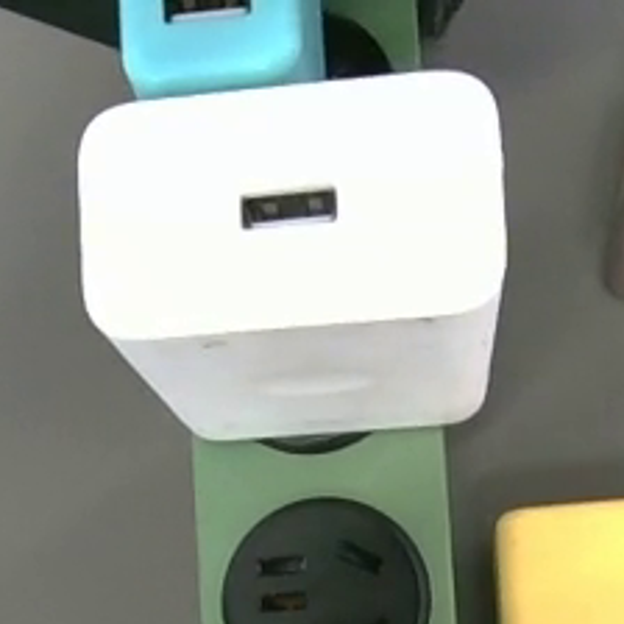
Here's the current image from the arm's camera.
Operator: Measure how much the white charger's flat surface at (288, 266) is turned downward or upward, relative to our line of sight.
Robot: upward by 18 degrees
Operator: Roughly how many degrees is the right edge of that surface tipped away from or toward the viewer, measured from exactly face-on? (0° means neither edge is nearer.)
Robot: toward the viewer by 8 degrees
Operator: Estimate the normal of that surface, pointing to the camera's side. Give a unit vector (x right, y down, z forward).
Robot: x=-0.11, y=-0.27, z=-0.96
